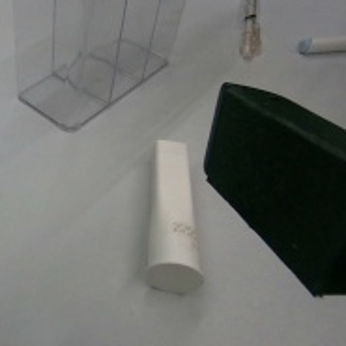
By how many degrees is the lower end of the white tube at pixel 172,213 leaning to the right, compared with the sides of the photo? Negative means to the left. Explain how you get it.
Ends: lower 172,291; upper 171,141
Result: 1
